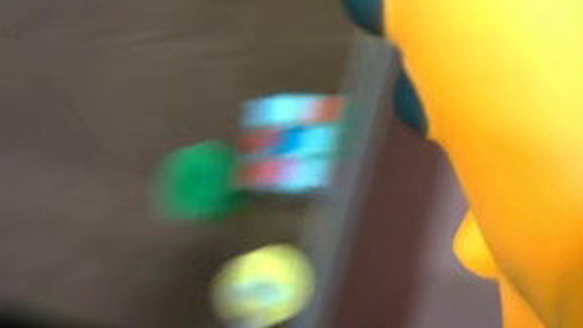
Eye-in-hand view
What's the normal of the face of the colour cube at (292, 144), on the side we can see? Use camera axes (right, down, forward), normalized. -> (-0.70, -0.18, -0.69)
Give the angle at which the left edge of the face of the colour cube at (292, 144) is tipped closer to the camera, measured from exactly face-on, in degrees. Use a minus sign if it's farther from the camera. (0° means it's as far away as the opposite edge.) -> -46
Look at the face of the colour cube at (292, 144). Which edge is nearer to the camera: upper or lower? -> lower
